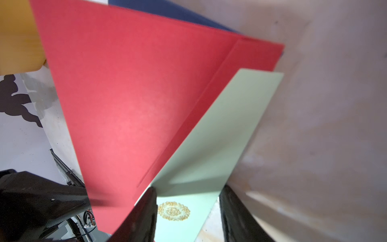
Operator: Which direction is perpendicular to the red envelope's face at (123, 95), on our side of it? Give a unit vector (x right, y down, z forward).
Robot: [-0.18, 0.49, -0.85]
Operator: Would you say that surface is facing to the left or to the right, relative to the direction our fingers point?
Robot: Left
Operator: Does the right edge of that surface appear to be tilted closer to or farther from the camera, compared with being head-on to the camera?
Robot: Closer
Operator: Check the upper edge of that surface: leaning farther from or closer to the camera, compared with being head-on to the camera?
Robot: Closer
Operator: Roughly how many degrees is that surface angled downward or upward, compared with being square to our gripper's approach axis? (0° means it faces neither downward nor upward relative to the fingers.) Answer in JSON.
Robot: {"direction": "down", "degrees": 2}
